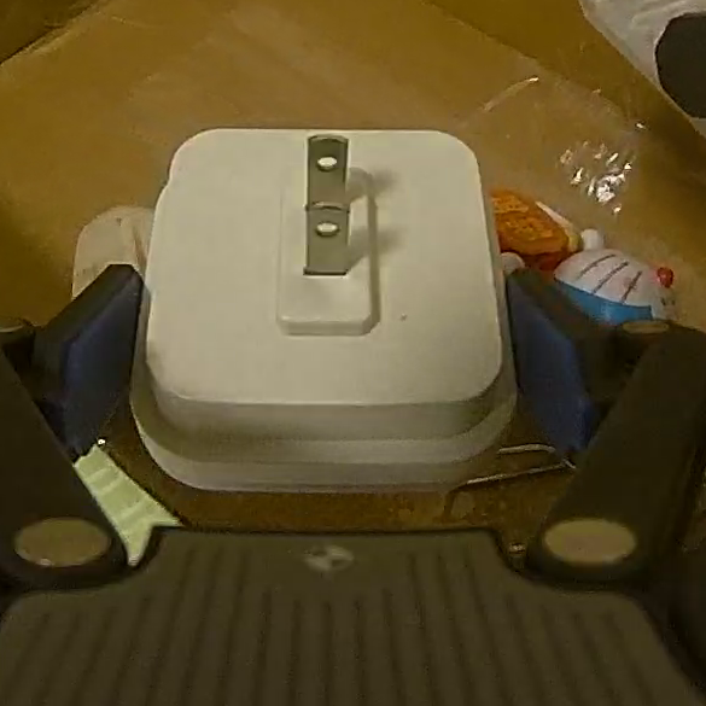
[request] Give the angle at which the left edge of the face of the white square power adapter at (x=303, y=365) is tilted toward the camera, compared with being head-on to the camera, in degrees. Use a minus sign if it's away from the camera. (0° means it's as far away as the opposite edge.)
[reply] 1
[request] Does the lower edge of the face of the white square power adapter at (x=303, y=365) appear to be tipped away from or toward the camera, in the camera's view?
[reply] Toward.
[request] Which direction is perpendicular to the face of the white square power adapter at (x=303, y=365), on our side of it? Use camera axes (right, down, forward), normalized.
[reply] x=0.05, y=-0.45, z=-0.89
